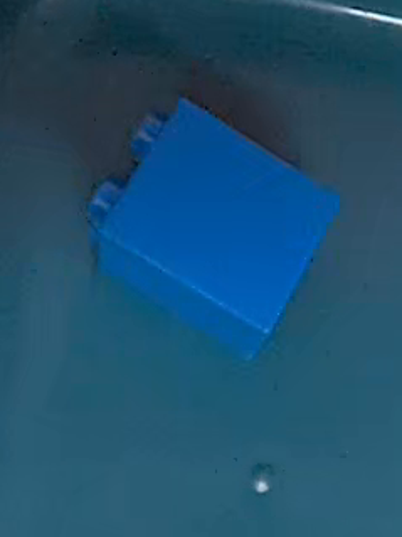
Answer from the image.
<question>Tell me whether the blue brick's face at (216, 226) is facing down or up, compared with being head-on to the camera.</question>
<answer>Up.</answer>
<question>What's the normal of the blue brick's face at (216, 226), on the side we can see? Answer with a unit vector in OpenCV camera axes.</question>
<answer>[0.06, -0.20, -0.98]</answer>
